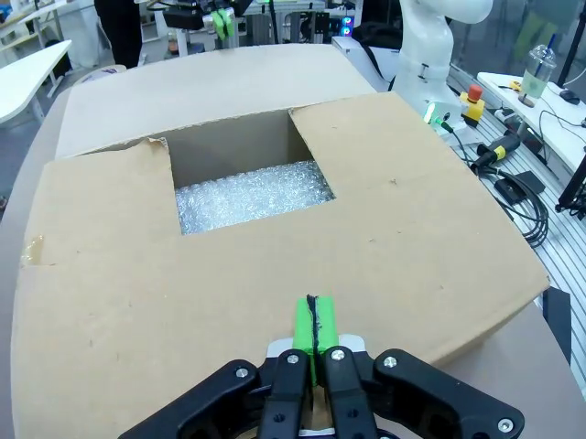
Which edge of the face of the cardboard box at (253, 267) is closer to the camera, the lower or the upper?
the lower edge

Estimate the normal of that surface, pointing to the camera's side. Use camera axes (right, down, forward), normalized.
x=0.02, y=-0.66, z=-0.75

